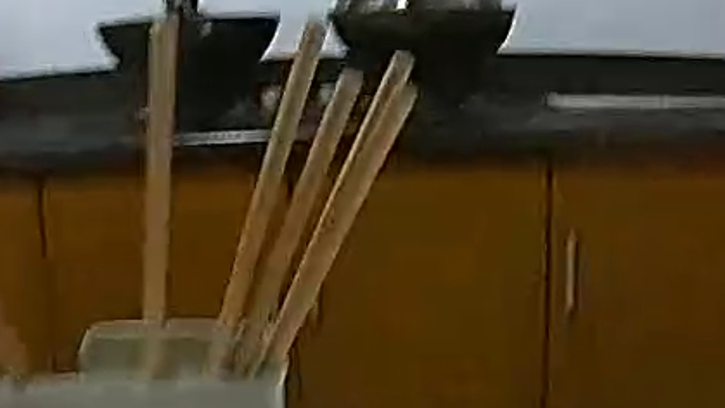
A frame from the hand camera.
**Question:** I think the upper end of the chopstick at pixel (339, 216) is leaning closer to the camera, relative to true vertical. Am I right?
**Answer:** yes

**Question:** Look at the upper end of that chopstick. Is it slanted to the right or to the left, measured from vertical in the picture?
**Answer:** right

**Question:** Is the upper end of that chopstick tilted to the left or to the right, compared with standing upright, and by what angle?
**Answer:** 24° right

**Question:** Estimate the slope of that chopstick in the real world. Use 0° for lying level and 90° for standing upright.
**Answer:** 58°

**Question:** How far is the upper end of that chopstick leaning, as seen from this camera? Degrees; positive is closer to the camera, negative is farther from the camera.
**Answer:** 30

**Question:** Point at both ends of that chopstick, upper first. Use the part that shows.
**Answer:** (414, 56) and (264, 376)

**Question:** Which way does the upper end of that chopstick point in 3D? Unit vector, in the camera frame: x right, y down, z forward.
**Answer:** [0.38, -0.79, -0.47]

